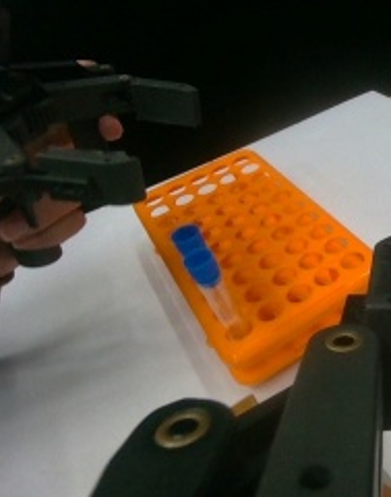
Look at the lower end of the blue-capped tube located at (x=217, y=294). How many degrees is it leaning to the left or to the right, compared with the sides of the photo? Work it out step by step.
Ends: lower (x=240, y=337); upper (x=193, y=250)
Result: 28° to the right.
